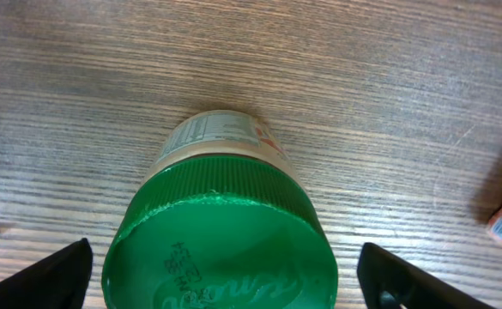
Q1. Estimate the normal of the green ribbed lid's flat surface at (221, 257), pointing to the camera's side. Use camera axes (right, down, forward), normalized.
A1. x=0.08, y=0.37, z=-0.93

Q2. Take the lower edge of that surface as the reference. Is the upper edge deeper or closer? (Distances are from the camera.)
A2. Closer

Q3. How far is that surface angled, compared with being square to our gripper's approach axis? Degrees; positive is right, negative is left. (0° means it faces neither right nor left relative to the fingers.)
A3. 0

